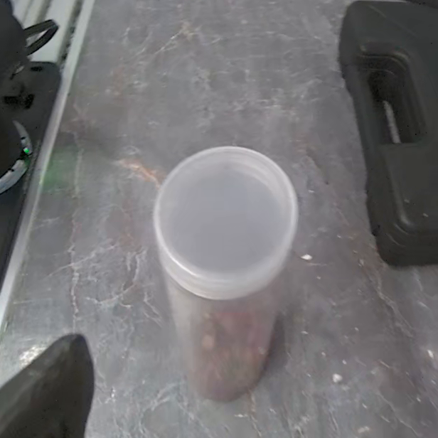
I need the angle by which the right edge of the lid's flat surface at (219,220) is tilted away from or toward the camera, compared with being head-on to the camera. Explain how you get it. Normal (right, down, forward): (0.00, -0.39, -0.92)
Result: 0°
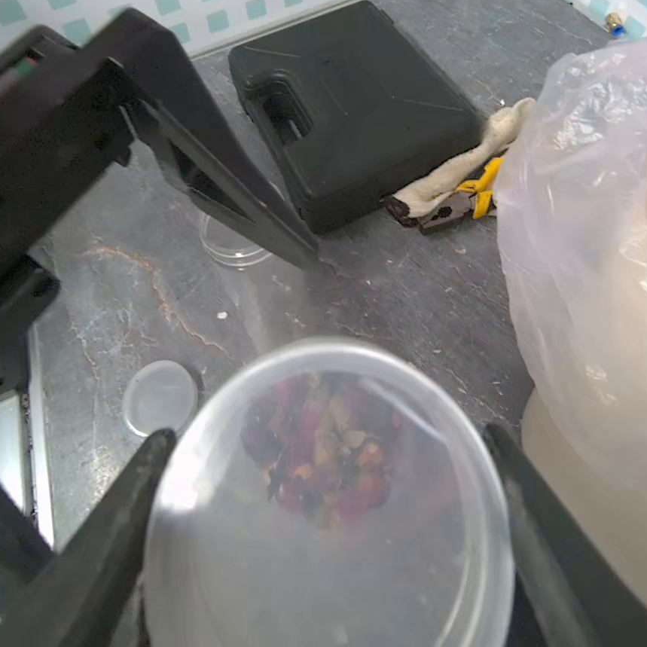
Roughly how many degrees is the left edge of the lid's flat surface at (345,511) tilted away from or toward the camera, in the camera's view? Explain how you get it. Normal (right, down, forward): (0.01, -0.03, -1.00)
Result: 3° toward
